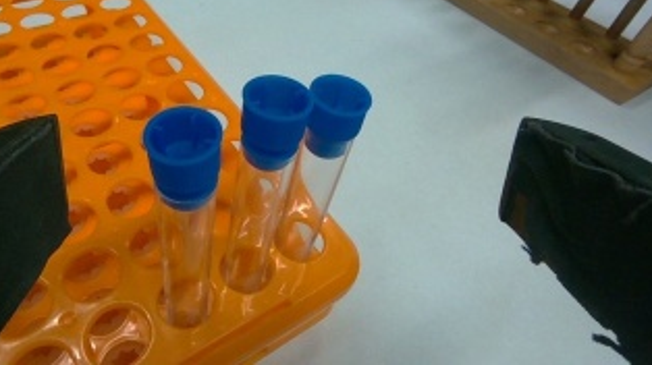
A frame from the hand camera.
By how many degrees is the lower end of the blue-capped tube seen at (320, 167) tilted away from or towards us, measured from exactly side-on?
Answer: Away by 48°.
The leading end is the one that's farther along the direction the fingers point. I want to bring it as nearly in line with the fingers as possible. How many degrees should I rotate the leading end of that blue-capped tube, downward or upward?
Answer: Turn it up by 66°.
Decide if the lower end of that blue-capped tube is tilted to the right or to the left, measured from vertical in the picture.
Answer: Left.
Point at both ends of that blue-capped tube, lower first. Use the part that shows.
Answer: (288, 257) and (351, 78)
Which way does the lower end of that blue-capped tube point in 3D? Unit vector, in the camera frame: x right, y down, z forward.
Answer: x=-0.25, y=0.64, z=0.73
